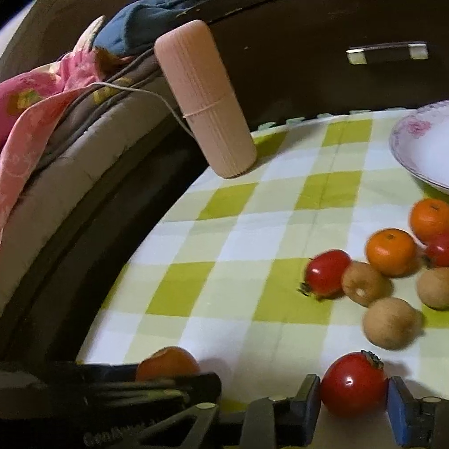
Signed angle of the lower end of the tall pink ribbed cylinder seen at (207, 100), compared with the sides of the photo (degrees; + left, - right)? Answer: -24
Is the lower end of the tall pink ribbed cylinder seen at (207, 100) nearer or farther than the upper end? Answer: Farther.
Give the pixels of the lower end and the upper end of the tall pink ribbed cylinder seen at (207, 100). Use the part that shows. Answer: (241, 174) and (175, 28)
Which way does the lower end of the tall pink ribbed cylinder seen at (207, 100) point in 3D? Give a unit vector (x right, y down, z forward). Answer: x=0.45, y=0.73, z=0.52
